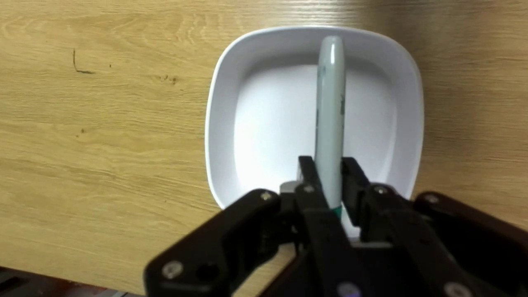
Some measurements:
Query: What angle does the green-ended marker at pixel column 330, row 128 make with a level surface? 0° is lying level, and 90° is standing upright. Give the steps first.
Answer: Ends: upper column 332, row 35; lower column 328, row 216
Axis, lower to upper (right, down, forward): [0.02, -1.00, -0.01]
Up: [-0.22, 0.12, -0.97]
Result: 7 degrees
